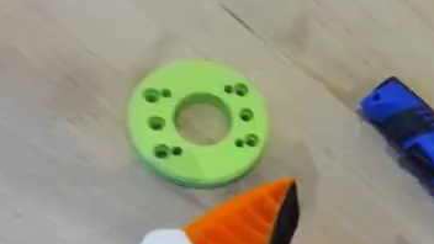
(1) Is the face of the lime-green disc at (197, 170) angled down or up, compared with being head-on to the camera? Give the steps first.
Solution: Normal (right, down, forward): (0.11, -0.31, -0.94)
Result: up
